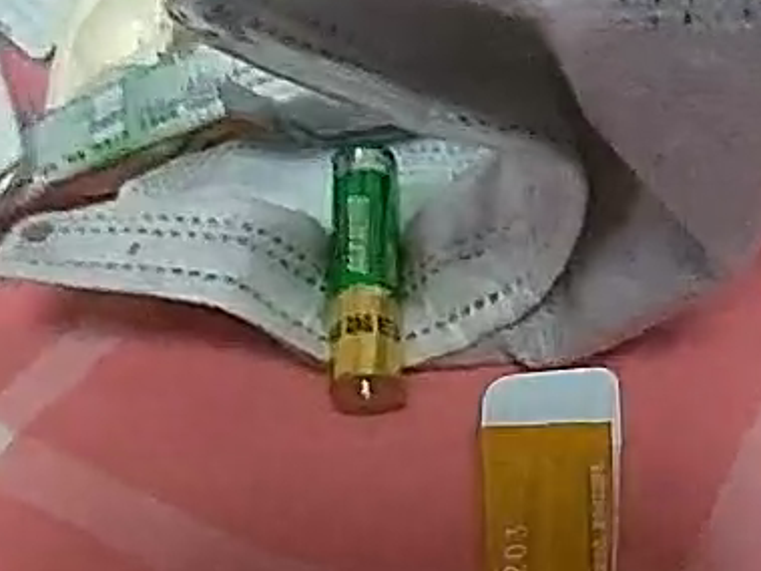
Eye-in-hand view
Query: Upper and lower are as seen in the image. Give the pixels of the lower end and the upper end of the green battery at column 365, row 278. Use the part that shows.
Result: column 365, row 413 and column 366, row 143
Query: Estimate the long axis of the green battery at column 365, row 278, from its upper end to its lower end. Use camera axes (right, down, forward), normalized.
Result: [0.01, 0.83, -0.56]
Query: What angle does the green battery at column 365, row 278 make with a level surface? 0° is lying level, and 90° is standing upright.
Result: 14 degrees
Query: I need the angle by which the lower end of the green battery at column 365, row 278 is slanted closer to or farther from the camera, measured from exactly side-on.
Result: 35 degrees closer
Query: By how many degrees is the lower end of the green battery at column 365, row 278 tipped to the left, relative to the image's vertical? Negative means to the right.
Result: 0
